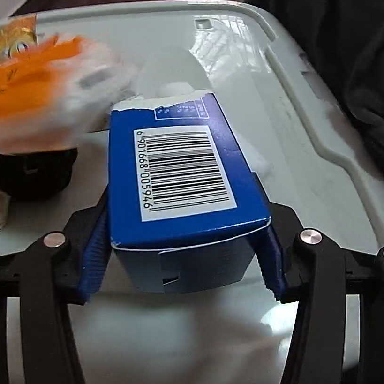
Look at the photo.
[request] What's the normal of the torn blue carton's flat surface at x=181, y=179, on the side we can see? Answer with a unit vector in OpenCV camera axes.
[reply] (0.01, -0.57, -0.82)
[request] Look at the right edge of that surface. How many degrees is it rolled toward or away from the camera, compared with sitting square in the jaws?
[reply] 1° toward the camera
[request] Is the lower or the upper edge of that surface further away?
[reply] The upper edge
